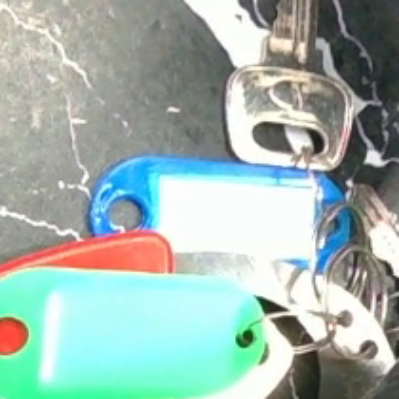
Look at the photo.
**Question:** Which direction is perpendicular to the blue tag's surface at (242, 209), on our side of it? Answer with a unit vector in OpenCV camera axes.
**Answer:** [0.23, 0.00, -0.97]

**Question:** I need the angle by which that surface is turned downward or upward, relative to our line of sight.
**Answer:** 0°

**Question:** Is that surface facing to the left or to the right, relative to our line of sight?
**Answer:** Right

